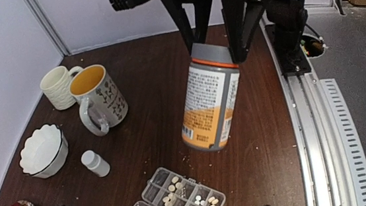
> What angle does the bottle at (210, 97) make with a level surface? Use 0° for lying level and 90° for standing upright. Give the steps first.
Ends: upper (214, 44); lower (204, 150)
Axis, lower to upper (right, down, forward): [0.06, -0.96, -0.27]
Up: [-0.23, -0.62, -0.75]
Result: 52°
